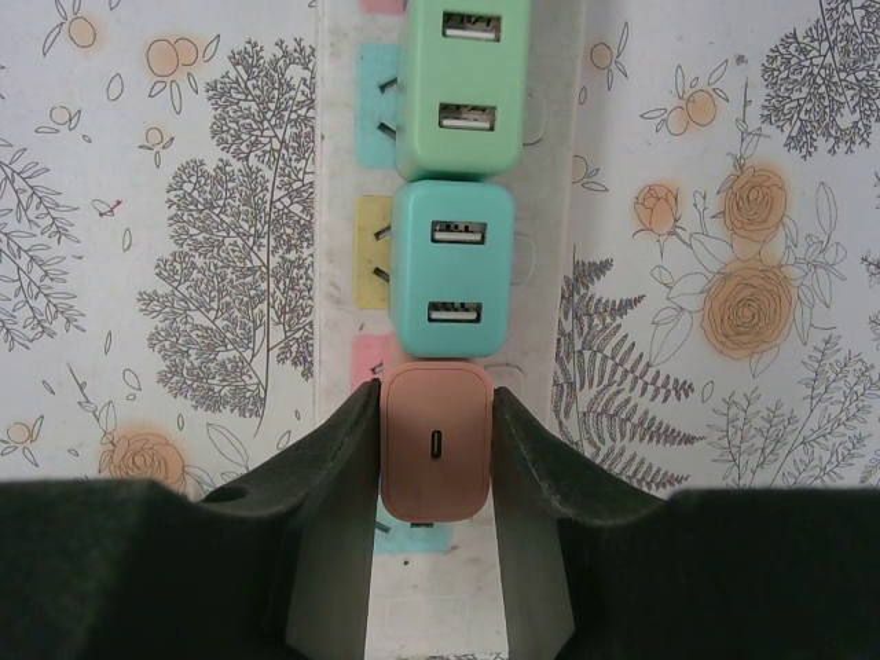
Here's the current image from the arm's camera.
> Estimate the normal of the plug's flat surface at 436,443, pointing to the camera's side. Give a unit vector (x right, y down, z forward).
x=0.11, y=0.22, z=-0.97
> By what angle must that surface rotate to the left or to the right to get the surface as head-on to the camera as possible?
Turn it 6° left
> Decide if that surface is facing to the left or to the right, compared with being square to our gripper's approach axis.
Right
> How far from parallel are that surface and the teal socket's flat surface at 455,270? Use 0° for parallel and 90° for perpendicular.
1°
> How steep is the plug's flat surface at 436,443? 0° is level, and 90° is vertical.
1°
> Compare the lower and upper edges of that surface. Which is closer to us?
Upper
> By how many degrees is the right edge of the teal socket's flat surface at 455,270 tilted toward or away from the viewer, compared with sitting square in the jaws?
7° away
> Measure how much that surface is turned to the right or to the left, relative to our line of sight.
8° right
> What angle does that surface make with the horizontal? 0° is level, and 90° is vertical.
1°
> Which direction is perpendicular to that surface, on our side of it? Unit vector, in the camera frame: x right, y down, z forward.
x=0.12, y=0.22, z=-0.97
